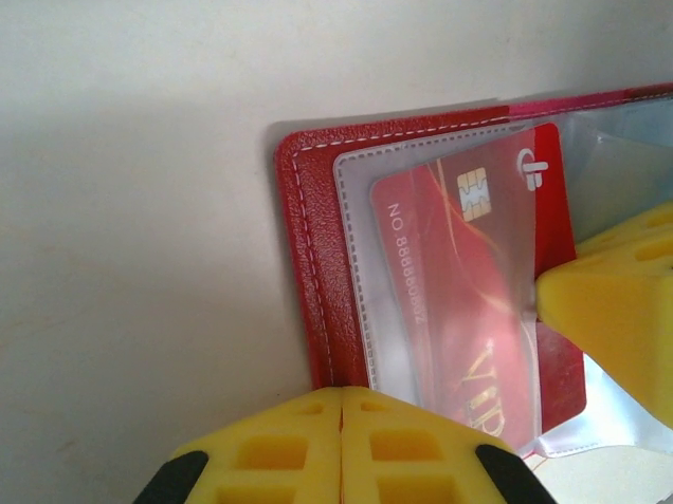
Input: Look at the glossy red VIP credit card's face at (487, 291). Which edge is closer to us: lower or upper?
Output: upper
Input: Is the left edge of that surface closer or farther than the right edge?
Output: closer
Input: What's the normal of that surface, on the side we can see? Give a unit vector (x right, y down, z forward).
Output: [0.42, 0.14, -0.90]
